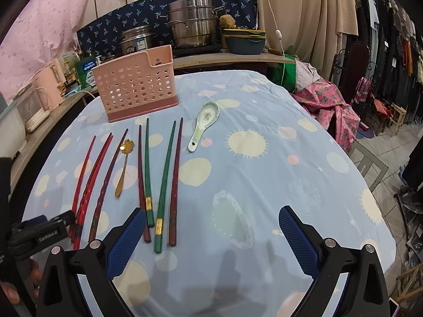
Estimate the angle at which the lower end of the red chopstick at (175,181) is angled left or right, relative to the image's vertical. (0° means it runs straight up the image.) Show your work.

Ends: lower (172,246); upper (182,117)
Result: 4 degrees left

